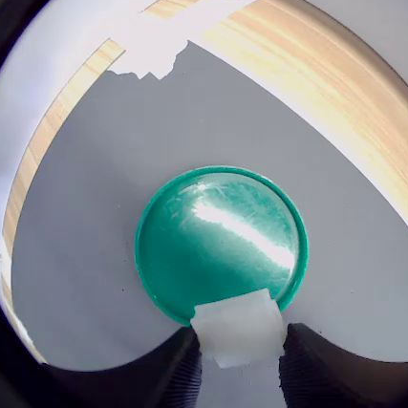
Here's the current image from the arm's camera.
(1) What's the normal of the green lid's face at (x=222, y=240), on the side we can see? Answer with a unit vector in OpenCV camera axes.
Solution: (-0.06, -0.02, -1.00)
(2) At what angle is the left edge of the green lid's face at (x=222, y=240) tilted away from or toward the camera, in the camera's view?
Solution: 0°
